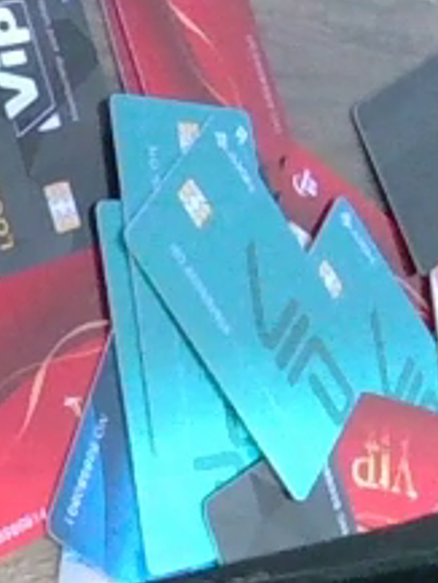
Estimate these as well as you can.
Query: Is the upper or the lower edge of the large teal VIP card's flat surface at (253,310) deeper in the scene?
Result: The upper edge.
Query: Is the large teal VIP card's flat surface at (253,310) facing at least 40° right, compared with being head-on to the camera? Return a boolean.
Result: True
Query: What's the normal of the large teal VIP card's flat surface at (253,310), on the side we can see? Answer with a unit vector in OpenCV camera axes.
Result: (0.81, -0.17, -0.55)
